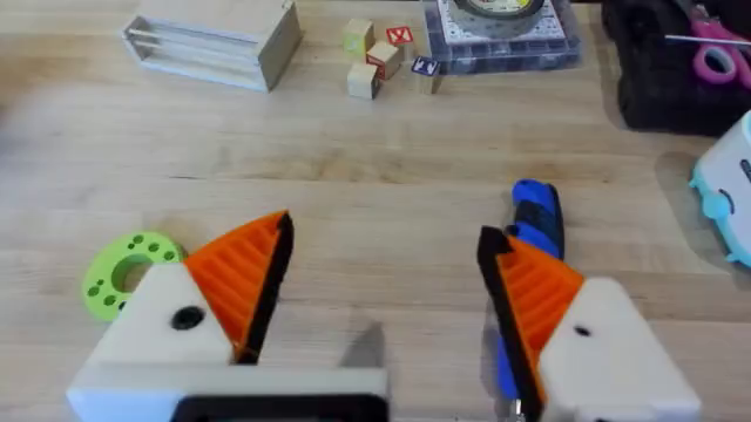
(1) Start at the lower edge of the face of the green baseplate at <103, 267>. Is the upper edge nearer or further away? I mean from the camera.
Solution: further away
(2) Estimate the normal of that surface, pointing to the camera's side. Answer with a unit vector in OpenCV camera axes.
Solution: [-0.02, -0.48, -0.88]
